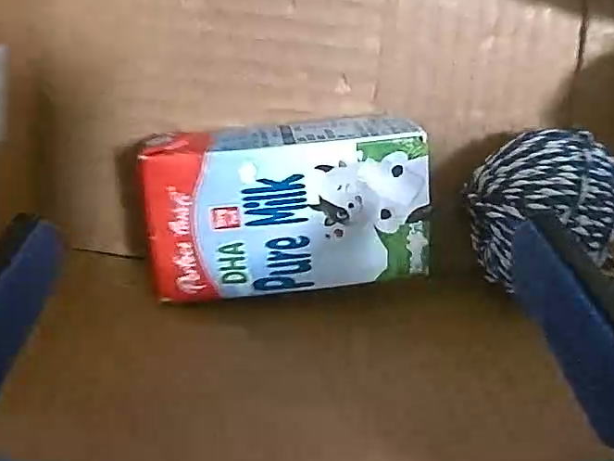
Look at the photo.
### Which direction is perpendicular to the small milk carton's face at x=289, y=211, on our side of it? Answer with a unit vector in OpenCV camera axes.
[0.11, 0.35, -0.93]

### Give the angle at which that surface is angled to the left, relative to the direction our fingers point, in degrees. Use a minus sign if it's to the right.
-3

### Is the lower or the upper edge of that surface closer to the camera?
The upper edge

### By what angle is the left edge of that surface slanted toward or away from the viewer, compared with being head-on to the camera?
5° toward the viewer

